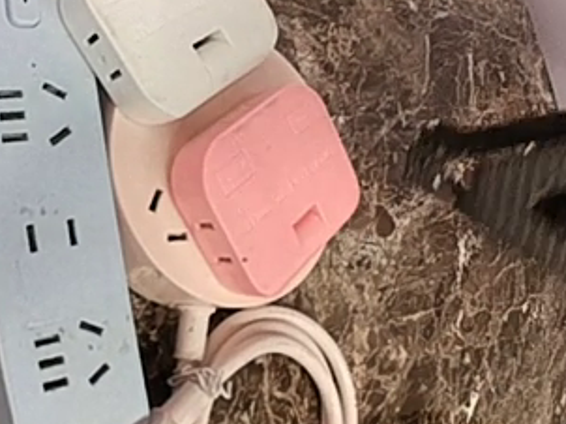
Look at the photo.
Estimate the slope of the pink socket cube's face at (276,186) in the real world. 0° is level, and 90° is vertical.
3 degrees.

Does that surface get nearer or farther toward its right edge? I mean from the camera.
Farther.

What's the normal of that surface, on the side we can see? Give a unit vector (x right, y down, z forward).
x=0.71, y=-0.07, z=-0.70

